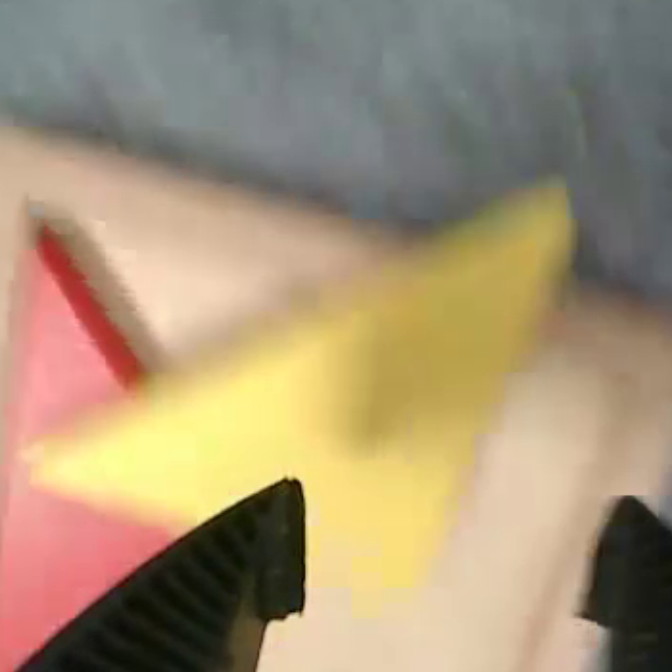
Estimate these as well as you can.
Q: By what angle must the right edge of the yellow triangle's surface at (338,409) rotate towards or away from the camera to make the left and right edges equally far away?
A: turn it away from the camera by 3 degrees
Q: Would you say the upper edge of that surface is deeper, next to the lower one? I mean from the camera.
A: no
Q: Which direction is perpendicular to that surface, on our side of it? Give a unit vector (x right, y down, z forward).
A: [-0.04, 0.30, -0.95]
